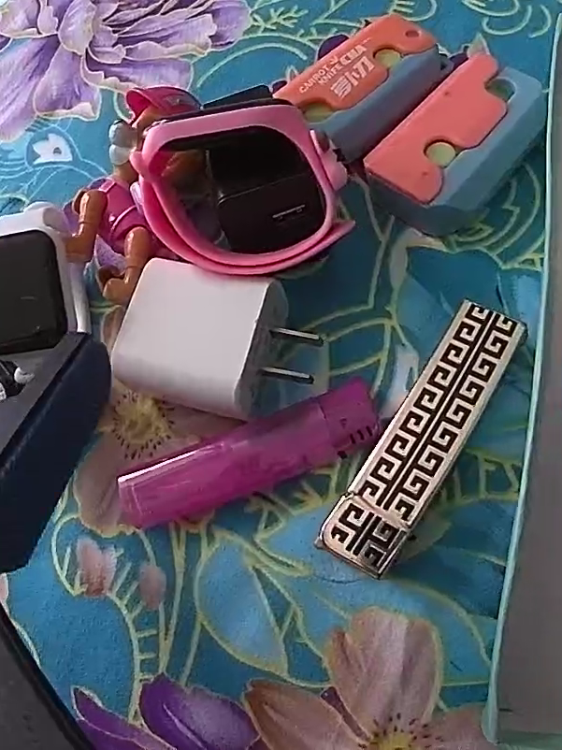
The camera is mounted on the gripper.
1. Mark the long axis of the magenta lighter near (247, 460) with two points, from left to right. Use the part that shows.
(115, 508) and (376, 403)
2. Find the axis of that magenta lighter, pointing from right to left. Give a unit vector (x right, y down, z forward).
(-0.89, 0.42, 0.16)
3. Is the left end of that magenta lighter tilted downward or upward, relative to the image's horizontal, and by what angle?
down by 22°
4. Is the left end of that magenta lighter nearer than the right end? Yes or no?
no
